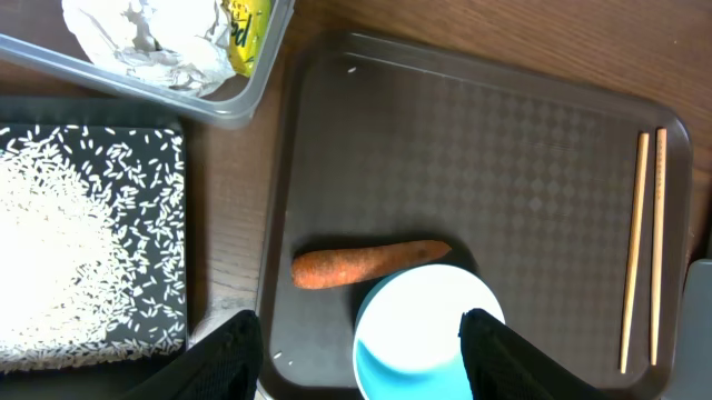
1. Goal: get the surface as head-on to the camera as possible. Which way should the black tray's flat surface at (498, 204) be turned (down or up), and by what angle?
0 degrees
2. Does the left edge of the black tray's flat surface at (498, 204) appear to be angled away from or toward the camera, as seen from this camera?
Toward the camera
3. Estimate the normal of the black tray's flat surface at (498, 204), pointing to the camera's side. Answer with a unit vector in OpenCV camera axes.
(0.22, -0.02, -0.97)
